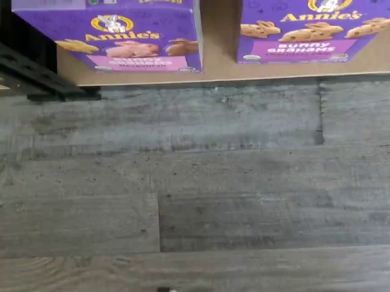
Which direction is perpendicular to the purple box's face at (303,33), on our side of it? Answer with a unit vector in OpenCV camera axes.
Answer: x=0.00, y=1.00, z=-0.06
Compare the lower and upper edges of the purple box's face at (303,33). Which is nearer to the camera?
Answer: Upper.
